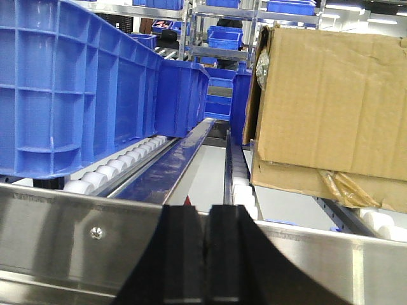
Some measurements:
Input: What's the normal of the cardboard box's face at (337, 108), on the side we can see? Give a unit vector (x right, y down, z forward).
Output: x=-0.18, y=0.12, z=-0.98
